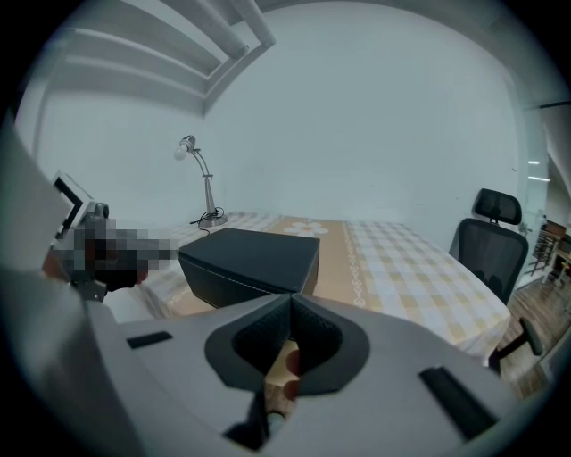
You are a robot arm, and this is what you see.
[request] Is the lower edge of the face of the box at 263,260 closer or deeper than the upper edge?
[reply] Closer.
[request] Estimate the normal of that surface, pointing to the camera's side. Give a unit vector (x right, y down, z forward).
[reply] (-0.02, -0.94, -0.34)
